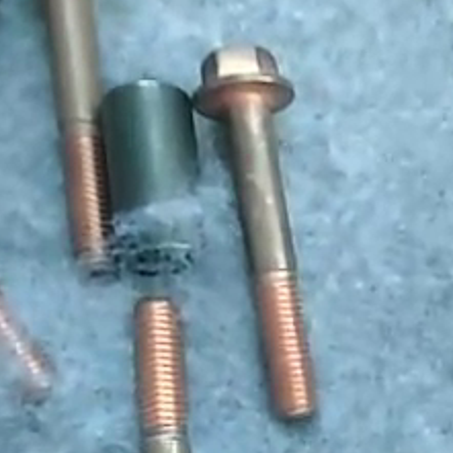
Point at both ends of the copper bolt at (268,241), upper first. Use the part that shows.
(236,46) and (297,420)
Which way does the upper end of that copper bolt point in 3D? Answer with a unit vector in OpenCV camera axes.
[-0.14, -0.96, 0.26]
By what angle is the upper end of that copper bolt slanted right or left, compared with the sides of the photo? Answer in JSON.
{"direction": "left", "degrees": 9}
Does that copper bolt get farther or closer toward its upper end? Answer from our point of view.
Farther.
